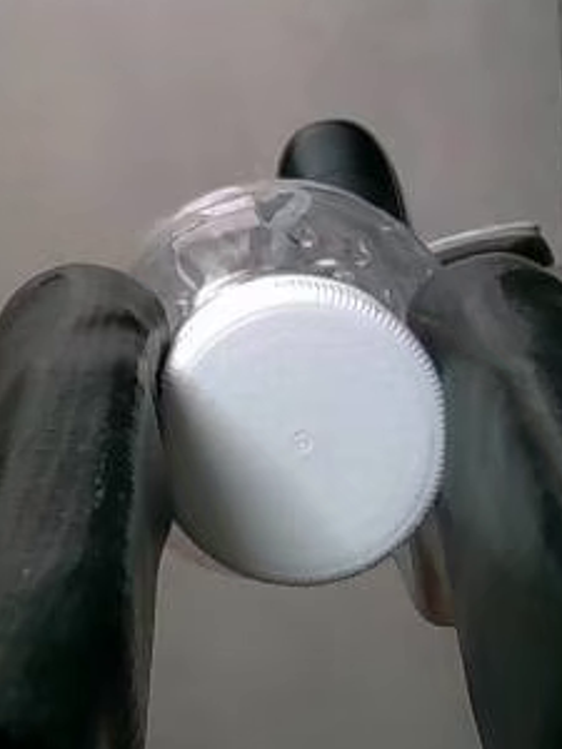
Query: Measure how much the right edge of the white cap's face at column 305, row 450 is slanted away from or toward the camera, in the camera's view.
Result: Toward the camera by 1 degree.
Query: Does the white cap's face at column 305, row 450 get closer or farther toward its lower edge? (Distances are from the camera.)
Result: Farther.
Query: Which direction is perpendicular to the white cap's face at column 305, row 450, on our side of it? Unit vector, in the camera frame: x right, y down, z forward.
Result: x=-0.05, y=0.20, z=-0.98
